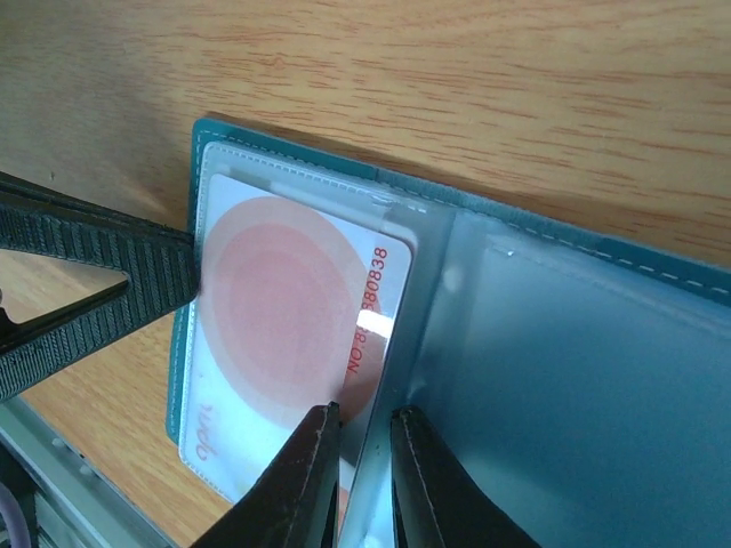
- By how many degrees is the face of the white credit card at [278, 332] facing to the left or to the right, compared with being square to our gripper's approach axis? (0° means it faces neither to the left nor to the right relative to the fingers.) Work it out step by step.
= Normal (right, down, forward): [-0.55, 0.14, -0.82]
Fingers: [0.00, -0.44, 0.90]
Result: To the left by 34 degrees
